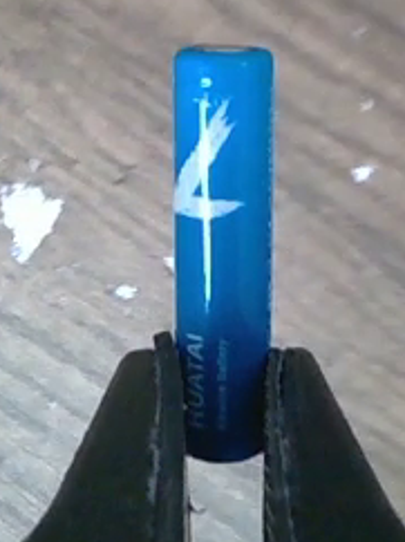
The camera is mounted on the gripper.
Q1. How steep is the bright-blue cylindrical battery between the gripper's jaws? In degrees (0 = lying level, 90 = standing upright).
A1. 9 degrees.

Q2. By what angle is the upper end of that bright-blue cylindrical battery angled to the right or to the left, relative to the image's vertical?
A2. 0 degrees.

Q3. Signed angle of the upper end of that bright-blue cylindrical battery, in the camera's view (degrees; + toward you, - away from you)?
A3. 22

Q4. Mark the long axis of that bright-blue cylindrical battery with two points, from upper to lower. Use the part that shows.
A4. (223, 47) and (224, 460)

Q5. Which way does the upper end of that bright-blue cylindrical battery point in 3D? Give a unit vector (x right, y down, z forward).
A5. (-0.01, -0.93, -0.38)

